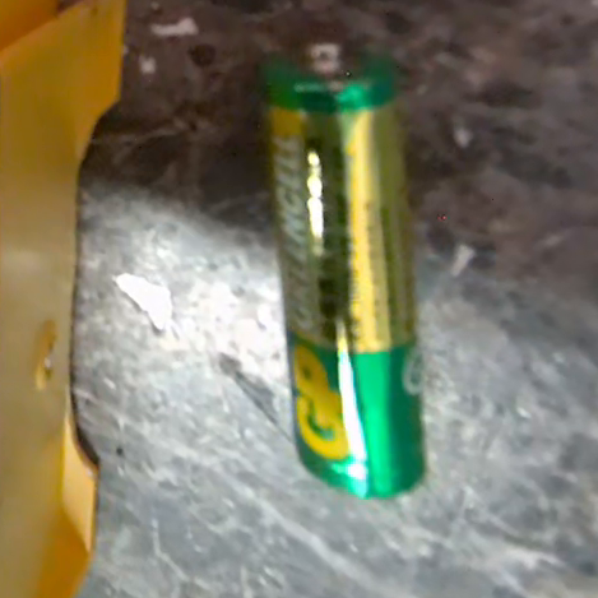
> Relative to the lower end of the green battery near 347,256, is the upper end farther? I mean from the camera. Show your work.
Ends: upper 326,42; lower 372,498
Axis, lower to upper (right, down, forward): x=-0.03, y=-0.88, z=-0.48
Result: no
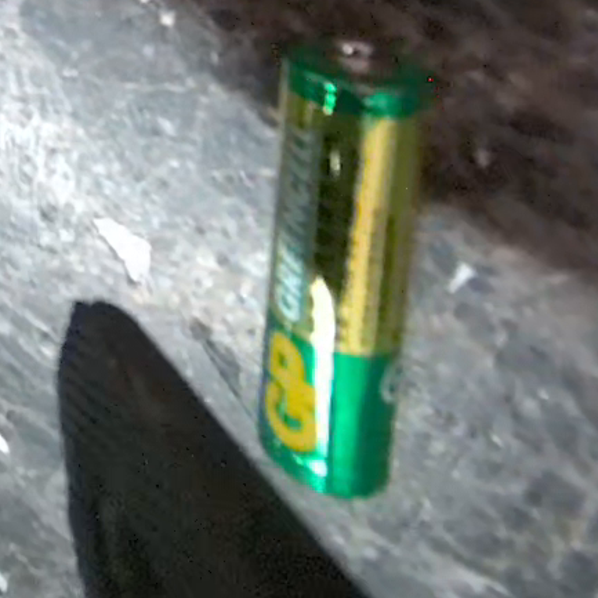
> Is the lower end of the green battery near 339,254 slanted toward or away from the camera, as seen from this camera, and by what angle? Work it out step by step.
Ends: lower 321,492; upper 355,40
Axis, upper to lower (right, down, forward): x=-0.14, y=0.84, z=0.53
Result: 30° away from the camera
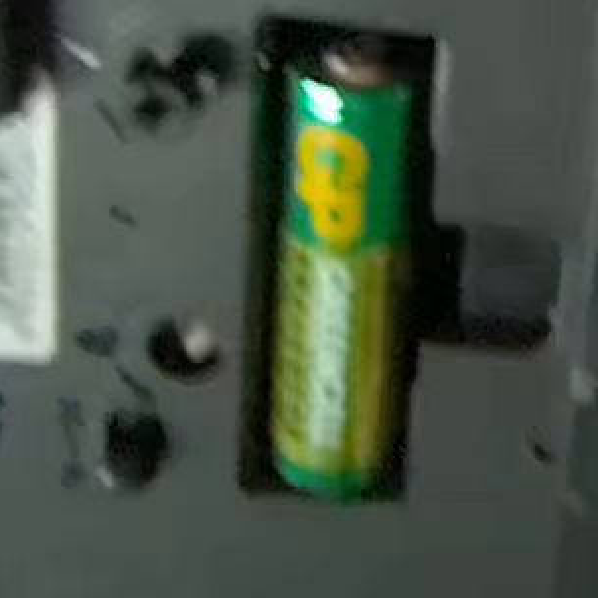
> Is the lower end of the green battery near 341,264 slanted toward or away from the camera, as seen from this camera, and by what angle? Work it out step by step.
Ends: lower 327,503; upper 354,42
Axis, upper to lower (right, down, forward): x=0.01, y=0.80, z=0.60
Result: 37° away from the camera
